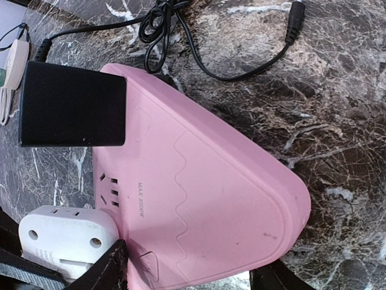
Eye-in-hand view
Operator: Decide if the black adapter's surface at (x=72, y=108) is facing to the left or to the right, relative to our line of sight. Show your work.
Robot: Normal (right, down, forward): [0.68, 0.01, -0.74]
Result: To the right.
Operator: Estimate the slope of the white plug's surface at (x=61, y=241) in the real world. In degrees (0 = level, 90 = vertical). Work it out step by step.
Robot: Normal (right, down, forward): [0.22, -0.03, -0.97]
Up: [-0.44, -0.02, -0.90]
Result: 39°.
